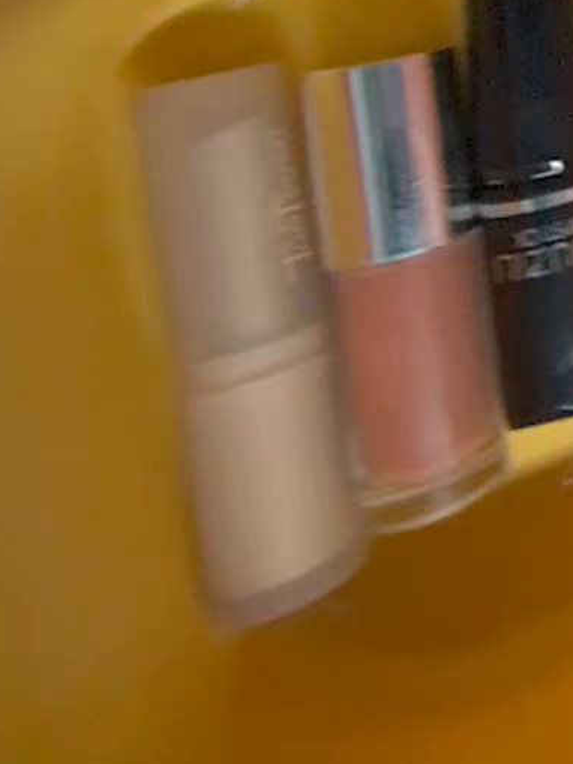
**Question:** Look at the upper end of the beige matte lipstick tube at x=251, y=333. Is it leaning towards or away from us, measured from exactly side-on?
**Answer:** towards

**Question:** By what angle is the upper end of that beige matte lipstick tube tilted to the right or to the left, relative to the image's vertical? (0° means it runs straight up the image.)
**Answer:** 8° left

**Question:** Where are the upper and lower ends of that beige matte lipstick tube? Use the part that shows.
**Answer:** x=214, y=74 and x=291, y=611

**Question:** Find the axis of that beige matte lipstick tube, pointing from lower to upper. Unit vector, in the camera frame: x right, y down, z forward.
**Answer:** [-0.24, -0.94, -0.24]

